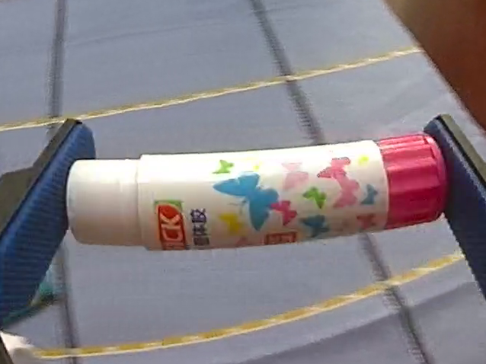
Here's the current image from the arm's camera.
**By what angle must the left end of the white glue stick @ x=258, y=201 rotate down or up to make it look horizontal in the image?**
Turn it up by 5 degrees.

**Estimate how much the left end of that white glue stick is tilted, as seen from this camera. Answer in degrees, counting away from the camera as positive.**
-4

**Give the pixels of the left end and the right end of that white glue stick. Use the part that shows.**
x=66, y=208 and x=447, y=172

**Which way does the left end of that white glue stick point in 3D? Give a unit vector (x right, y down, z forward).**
(-1.00, 0.09, -0.03)

